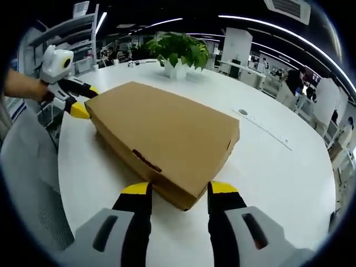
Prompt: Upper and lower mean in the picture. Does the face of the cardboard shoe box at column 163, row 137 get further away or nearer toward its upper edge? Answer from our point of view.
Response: further away

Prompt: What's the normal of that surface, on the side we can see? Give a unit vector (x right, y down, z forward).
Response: [0.04, -0.74, -0.68]

